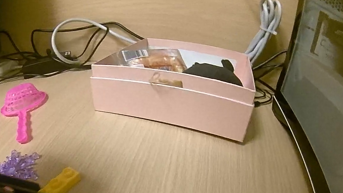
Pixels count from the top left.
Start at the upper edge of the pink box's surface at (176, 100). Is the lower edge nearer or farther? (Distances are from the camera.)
farther
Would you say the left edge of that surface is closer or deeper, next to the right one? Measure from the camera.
deeper
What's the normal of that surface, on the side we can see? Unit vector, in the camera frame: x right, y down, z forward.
x=-0.27, y=0.39, z=-0.88
